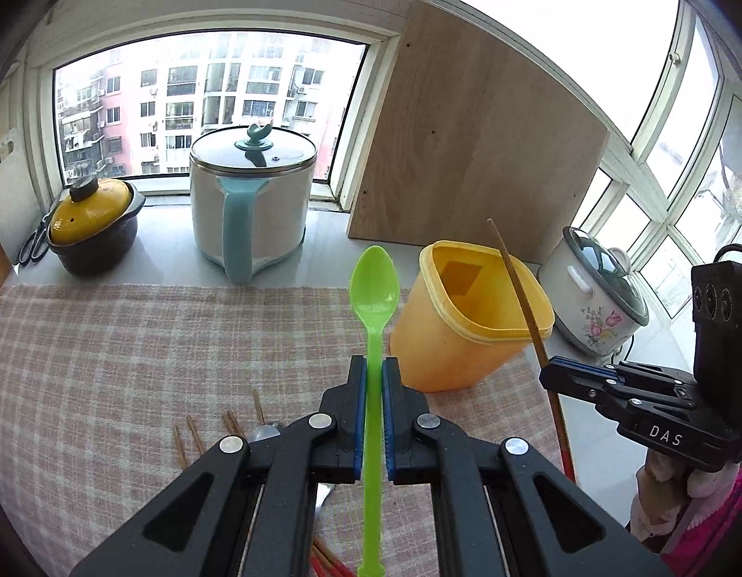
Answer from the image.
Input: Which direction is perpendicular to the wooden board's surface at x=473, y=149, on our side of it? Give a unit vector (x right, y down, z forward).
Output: x=0.24, y=0.63, z=-0.74
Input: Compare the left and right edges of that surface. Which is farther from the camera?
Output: right
